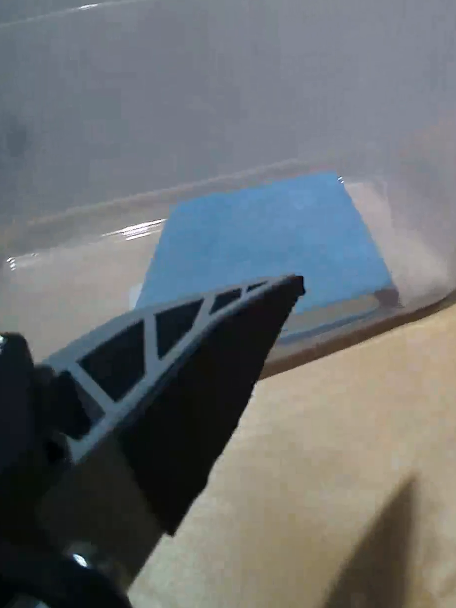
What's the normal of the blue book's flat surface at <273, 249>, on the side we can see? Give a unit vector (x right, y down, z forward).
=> [0.12, 0.57, -0.81]
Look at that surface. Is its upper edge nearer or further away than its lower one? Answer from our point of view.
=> Nearer
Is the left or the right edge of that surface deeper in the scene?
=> Right
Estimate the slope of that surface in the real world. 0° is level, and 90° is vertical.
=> 85°
